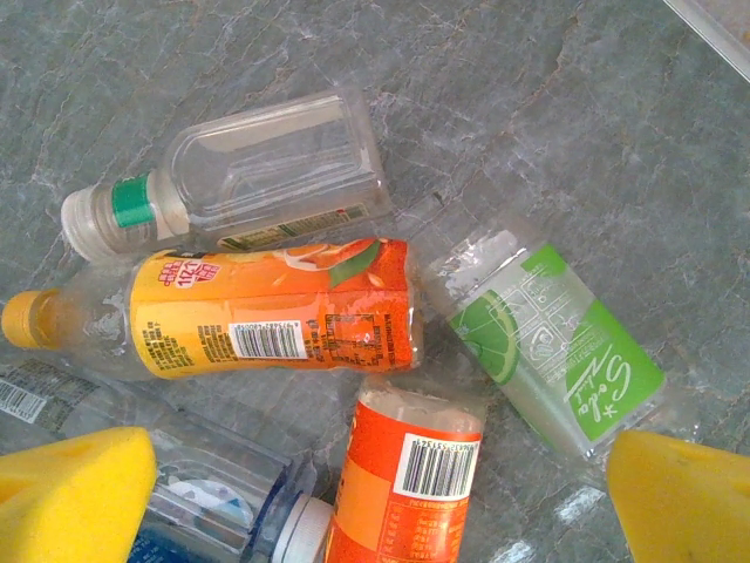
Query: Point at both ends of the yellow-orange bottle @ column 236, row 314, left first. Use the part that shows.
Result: column 2, row 328 and column 418, row 303
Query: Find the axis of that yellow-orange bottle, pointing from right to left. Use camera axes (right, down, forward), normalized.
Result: x=-0.99, y=0.07, z=0.14
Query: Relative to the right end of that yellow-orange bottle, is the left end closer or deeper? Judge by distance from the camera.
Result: Deeper
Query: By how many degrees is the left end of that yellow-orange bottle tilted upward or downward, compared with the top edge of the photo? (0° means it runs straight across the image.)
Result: 3° down
